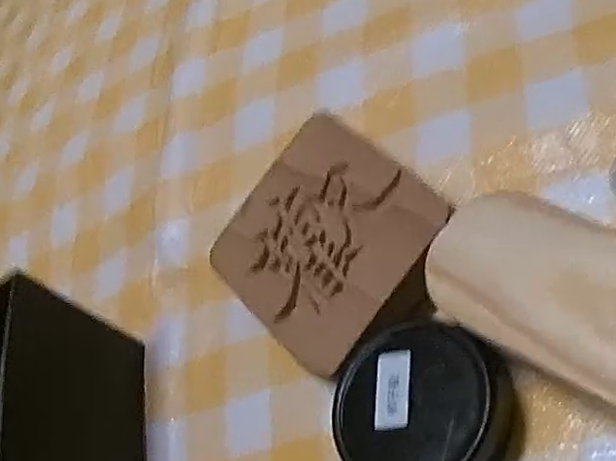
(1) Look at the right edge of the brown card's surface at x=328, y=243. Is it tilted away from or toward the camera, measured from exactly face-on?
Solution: Toward the camera
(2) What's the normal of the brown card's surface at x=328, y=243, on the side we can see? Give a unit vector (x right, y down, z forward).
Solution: x=-0.58, y=-0.38, z=-0.72
